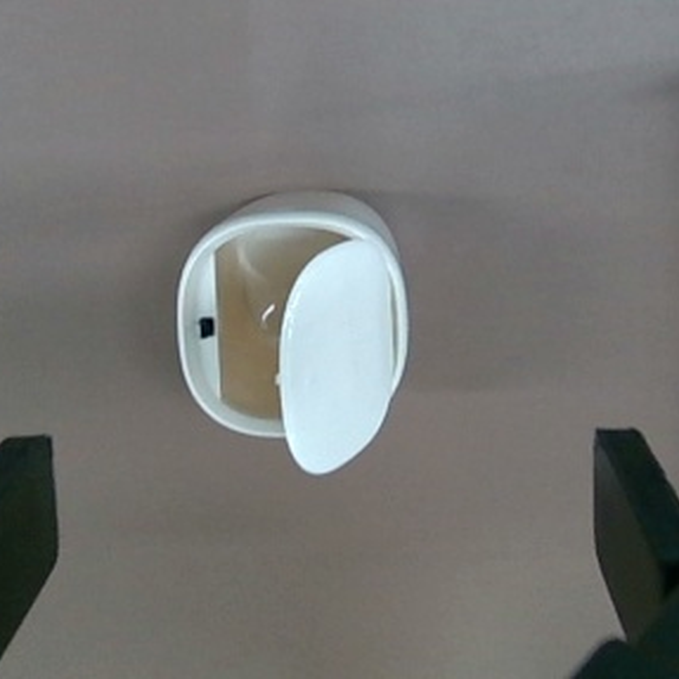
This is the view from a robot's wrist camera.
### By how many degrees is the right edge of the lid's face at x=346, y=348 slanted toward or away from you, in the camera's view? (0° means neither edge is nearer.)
toward me by 2 degrees

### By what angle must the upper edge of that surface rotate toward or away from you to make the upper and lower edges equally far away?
turn it away from me by 16 degrees

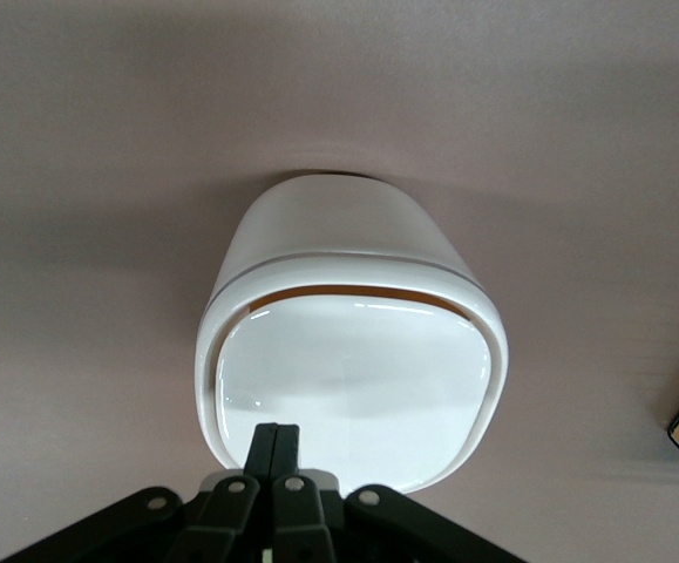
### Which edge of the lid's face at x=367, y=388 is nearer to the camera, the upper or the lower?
the upper edge

